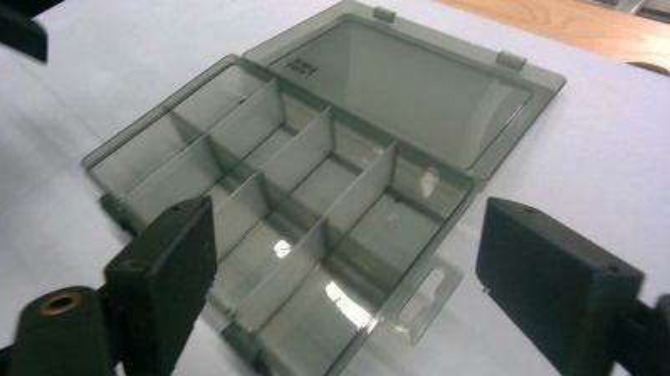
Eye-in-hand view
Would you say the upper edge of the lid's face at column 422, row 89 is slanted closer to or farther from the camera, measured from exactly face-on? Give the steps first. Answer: Normal (right, down, forward): x=-0.05, y=-0.55, z=-0.83
Result: Farther from the camera
